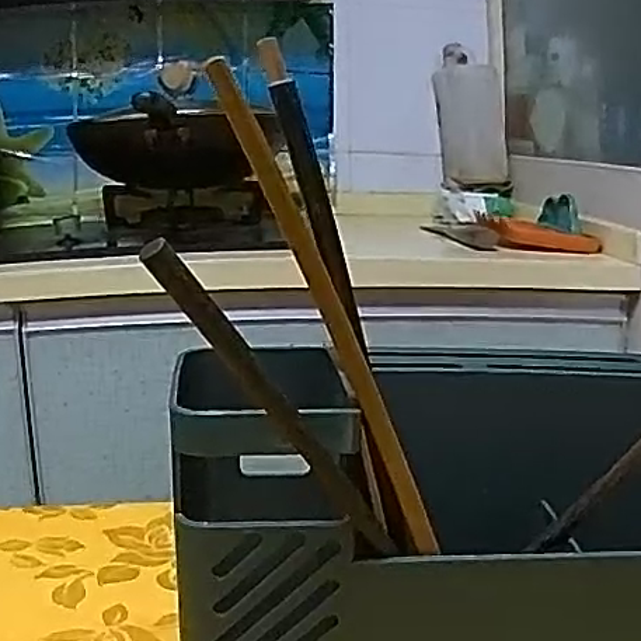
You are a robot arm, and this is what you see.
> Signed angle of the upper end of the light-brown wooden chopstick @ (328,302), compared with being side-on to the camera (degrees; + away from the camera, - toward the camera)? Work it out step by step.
Ends: upper (211,57); lower (430,555)
Axis, lower to upper (right, down, forward): x=-0.38, y=-0.88, z=-0.27
Result: -16
